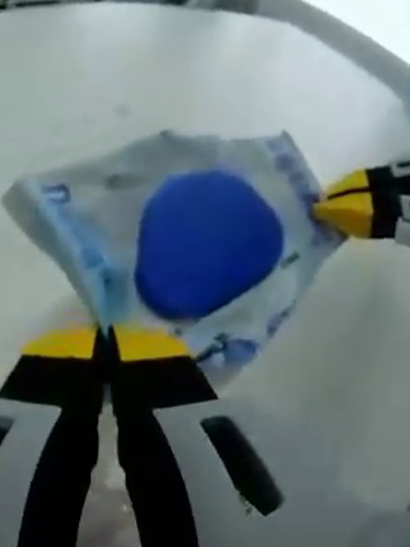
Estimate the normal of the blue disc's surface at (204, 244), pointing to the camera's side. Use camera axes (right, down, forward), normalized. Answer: x=0.61, y=-0.14, z=-0.78
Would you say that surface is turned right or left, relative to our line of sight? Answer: right
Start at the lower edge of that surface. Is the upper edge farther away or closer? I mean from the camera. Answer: farther away
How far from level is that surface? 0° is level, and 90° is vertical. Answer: 24 degrees
